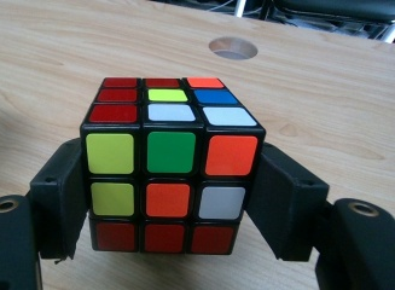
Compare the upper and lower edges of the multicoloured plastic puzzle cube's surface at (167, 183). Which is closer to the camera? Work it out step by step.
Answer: Normal (right, down, forward): (0.17, 0.44, -0.88)
Result: upper
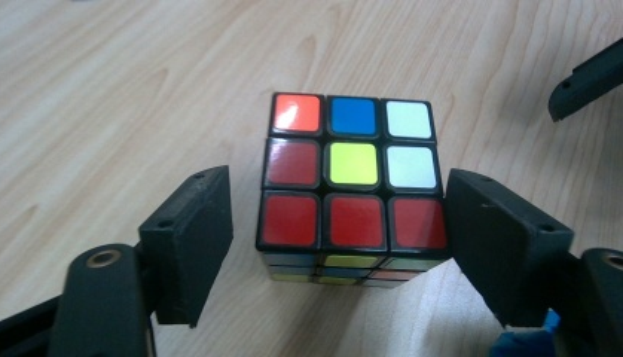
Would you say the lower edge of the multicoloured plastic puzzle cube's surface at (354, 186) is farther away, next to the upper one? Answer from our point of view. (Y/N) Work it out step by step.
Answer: Normal (right, down, forward): (0.03, -0.42, -0.90)
Result: N
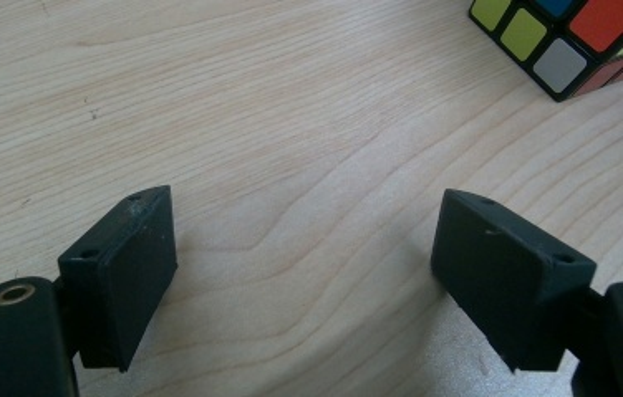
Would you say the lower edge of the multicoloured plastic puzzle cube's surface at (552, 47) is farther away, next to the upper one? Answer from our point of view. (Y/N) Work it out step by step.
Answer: Normal (right, down, forward): (-0.89, 0.34, -0.31)
Result: Y
